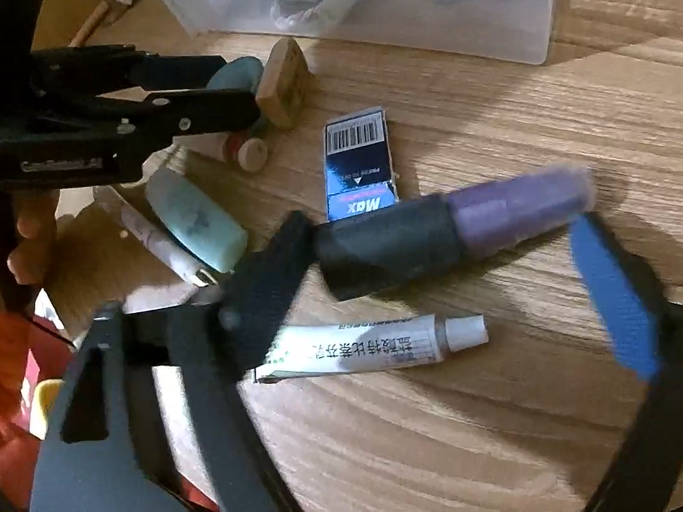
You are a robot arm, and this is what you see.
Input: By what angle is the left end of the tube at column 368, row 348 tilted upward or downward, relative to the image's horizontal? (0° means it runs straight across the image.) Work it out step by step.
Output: Ends: left column 250, row 357; right column 486, row 325
Result: 8 degrees down
